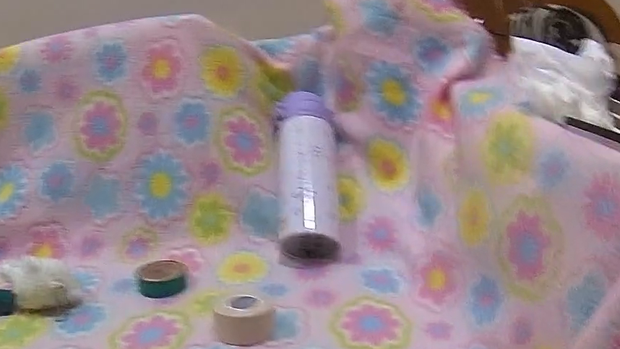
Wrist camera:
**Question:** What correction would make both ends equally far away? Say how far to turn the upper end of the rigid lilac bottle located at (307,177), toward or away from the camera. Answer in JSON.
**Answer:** {"turn": "toward", "degrees": 36}

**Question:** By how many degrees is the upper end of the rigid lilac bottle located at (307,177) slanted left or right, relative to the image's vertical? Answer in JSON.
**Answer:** {"direction": "left", "degrees": 2}

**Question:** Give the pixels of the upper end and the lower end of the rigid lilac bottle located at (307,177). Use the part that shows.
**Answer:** (302,92) and (309,263)

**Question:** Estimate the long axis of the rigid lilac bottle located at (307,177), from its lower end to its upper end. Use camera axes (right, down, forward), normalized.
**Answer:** x=-0.01, y=-0.81, z=0.58

